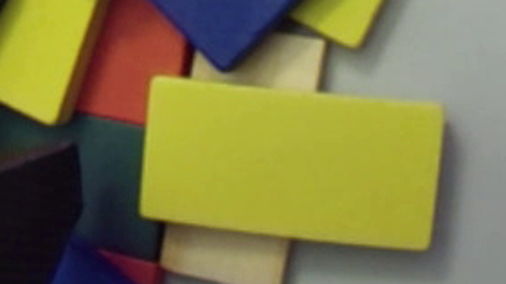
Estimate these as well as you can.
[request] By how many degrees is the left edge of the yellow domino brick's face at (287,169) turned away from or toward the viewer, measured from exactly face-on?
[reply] 6 deg away from the viewer
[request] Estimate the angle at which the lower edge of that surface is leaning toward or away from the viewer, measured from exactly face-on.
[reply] 8 deg away from the viewer
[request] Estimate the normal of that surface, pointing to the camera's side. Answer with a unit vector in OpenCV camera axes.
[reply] (-0.14, 0.11, -0.98)
